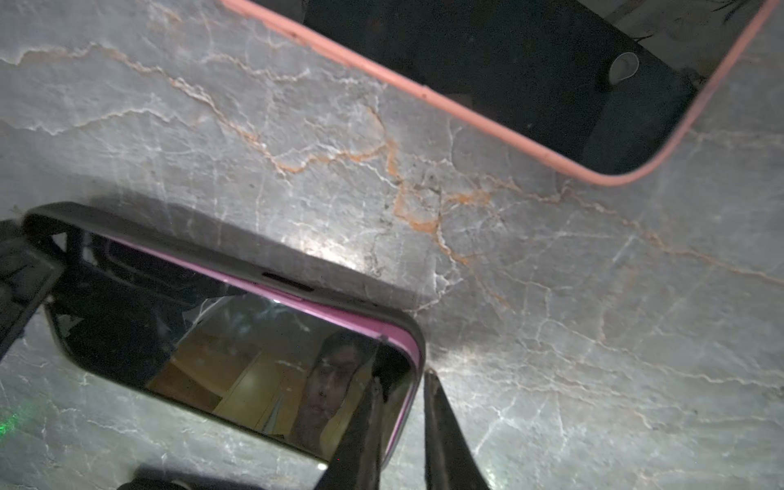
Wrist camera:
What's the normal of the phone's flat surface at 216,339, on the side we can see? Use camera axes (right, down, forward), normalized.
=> x=-0.17, y=0.35, z=-0.92
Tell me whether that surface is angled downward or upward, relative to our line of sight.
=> Down.
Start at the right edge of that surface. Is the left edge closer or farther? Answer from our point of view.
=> Farther.
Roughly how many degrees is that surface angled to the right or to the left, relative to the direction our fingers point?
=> Left by 9°.
